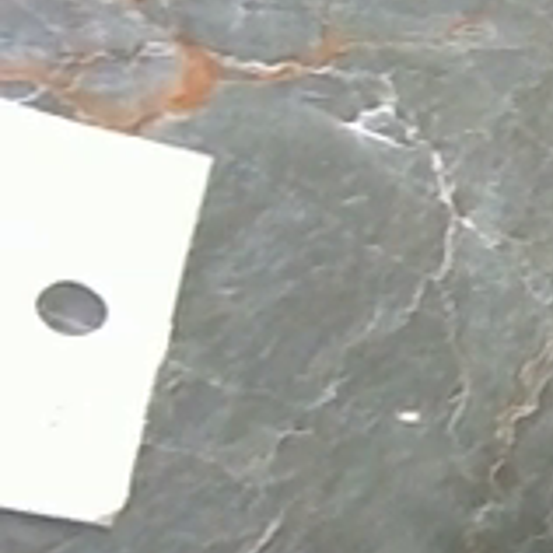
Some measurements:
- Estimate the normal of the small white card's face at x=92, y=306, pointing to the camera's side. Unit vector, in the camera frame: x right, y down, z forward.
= [0.22, -0.44, -0.87]
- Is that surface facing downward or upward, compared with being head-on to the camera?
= Up.
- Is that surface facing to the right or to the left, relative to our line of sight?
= Right.
